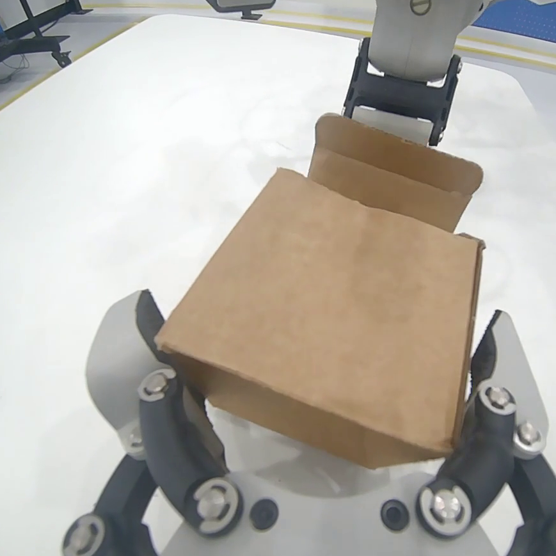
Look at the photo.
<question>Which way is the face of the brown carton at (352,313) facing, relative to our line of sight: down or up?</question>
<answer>up</answer>
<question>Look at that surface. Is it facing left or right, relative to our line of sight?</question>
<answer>right</answer>
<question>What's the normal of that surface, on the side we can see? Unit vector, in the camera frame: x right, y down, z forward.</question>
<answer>(0.12, -0.58, -0.81)</answer>
